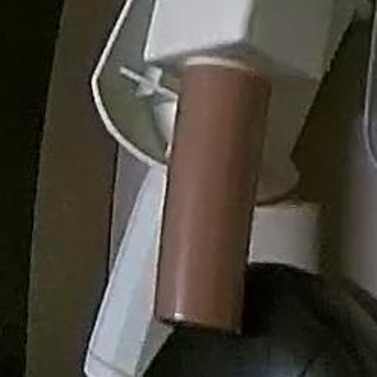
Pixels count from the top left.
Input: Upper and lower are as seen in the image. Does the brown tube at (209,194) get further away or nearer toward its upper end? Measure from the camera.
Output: Further away
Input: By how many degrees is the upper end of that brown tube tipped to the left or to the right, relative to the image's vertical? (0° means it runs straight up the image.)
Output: To the right by 8 degrees
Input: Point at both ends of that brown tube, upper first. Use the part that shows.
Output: (233,61) and (193,328)
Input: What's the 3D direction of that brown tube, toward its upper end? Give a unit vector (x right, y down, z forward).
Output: x=0.19, y=-0.97, z=0.16
